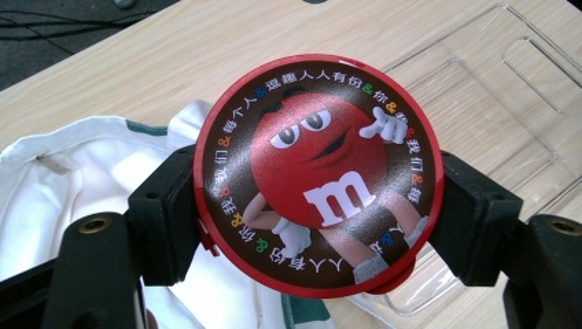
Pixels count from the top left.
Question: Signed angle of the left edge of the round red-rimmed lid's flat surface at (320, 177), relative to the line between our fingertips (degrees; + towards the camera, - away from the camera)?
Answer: 1

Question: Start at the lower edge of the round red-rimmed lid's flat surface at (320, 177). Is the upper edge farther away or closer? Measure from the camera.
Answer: Farther away

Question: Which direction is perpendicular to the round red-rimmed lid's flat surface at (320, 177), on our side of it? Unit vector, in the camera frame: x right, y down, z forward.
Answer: (0.01, -0.20, -0.98)

